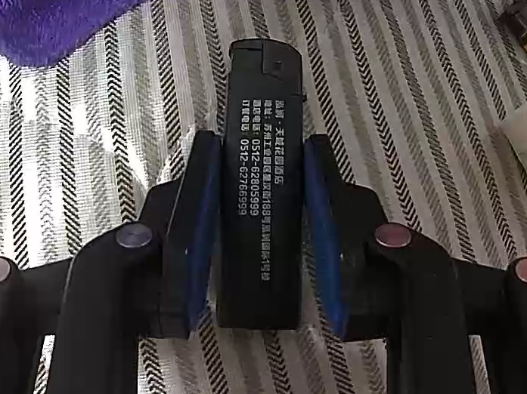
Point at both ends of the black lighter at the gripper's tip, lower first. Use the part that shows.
column 260, row 328 and column 264, row 39
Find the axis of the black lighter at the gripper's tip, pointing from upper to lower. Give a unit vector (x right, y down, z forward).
x=-0.01, y=1.00, z=-0.10
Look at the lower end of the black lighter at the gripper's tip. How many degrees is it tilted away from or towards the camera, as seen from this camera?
8 deg towards the camera.
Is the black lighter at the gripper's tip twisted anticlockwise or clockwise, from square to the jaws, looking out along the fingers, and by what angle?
1 deg clockwise.
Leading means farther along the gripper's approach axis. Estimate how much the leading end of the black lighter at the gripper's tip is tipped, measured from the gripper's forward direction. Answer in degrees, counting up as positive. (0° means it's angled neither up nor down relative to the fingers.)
48
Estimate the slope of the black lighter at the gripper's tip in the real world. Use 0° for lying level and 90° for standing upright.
5 deg.
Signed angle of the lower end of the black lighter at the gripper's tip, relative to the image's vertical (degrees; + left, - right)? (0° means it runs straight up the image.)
1
